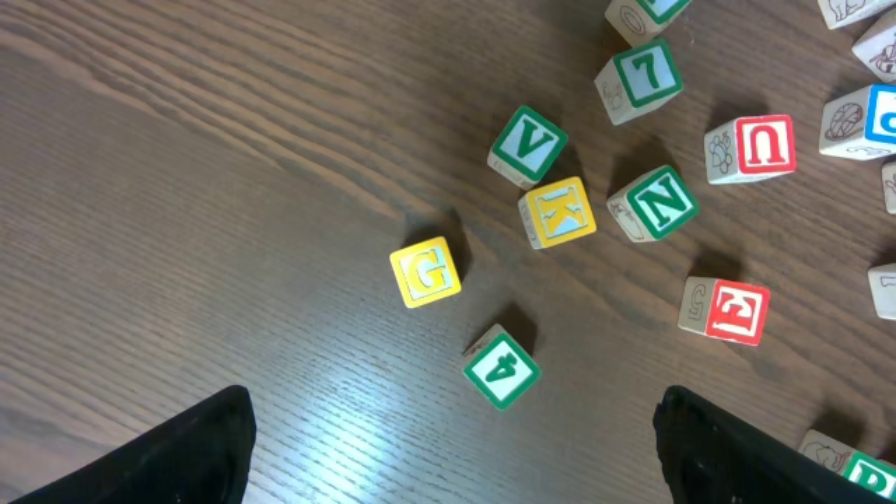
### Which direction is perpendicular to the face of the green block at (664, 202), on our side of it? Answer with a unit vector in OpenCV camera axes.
x=-0.02, y=-0.03, z=-1.00

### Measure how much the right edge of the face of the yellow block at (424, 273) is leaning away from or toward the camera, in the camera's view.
3° toward

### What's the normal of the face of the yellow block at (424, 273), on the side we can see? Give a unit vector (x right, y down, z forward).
x=0.00, y=-0.02, z=-1.00

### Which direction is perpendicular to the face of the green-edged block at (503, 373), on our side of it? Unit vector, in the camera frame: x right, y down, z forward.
x=-0.02, y=-0.01, z=-1.00

